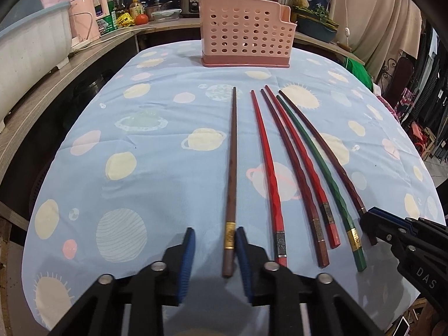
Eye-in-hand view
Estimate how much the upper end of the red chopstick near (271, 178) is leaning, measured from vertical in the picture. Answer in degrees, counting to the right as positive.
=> -9
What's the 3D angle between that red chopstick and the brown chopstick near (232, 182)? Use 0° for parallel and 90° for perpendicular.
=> 3 deg
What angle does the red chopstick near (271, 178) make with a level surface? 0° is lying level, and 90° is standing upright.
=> 0 deg
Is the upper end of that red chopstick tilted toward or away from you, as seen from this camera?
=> Away
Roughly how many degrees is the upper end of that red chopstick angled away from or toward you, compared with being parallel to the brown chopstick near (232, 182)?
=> Toward by 1 deg
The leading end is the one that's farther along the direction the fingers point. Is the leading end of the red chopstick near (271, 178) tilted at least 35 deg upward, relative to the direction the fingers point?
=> Yes
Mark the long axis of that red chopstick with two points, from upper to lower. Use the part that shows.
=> (252, 90) and (280, 266)
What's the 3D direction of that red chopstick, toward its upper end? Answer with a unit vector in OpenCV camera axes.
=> (0.00, -0.80, 0.60)
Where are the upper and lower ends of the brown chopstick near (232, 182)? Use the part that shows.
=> (234, 87) and (226, 278)
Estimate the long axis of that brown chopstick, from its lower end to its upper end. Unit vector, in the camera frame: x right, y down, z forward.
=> (0.06, -0.80, 0.60)
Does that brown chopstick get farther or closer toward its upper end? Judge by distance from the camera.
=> Farther
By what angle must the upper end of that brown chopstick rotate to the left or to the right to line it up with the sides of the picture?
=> Turn it left by 2 deg
